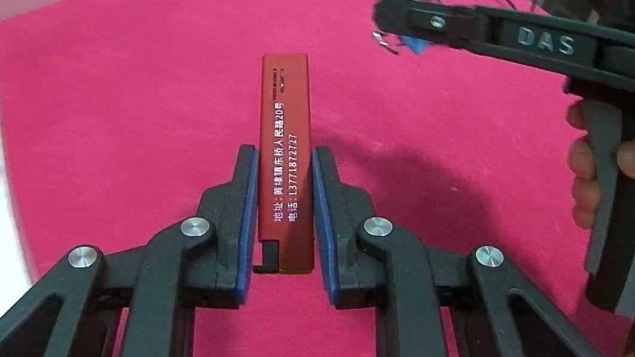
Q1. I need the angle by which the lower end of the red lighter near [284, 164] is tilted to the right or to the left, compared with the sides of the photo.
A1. 0°.

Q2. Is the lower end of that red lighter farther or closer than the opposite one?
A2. Closer.

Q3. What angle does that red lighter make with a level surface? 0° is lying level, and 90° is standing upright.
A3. 15°.

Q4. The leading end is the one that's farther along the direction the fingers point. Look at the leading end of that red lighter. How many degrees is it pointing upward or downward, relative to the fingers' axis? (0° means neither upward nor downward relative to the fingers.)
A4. Up by 42°.

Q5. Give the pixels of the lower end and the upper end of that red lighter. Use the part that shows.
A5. [284, 273] and [285, 54]

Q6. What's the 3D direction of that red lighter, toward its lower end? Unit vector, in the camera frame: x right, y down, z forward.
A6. x=0.03, y=0.96, z=-0.28

